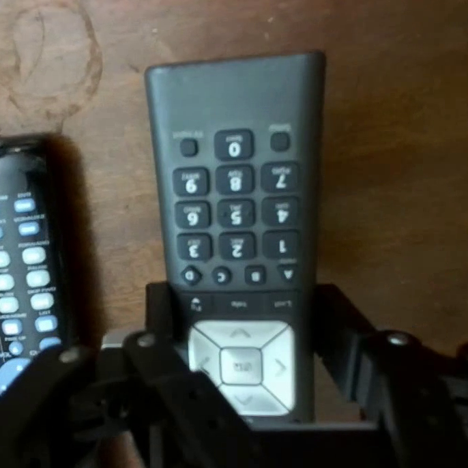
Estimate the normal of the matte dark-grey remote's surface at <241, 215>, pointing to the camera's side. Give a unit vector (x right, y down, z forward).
(-0.02, 0.26, -0.97)
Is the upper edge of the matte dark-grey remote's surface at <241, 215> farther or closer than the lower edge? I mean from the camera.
closer
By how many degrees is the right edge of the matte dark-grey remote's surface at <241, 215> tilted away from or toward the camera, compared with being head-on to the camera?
1° toward
